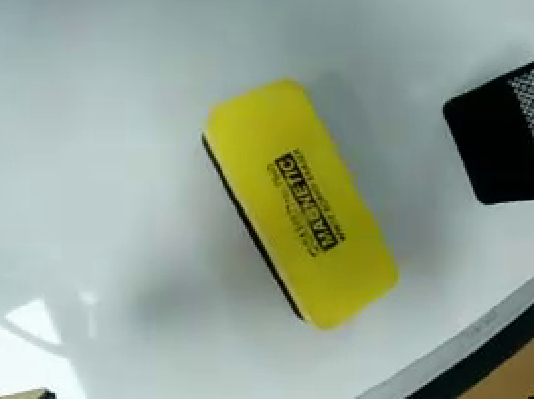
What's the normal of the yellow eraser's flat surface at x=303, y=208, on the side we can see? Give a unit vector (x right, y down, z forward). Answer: [0.22, -0.12, -0.97]
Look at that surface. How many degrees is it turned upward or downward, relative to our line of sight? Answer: 6° upward
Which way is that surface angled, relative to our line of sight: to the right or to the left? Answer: to the right
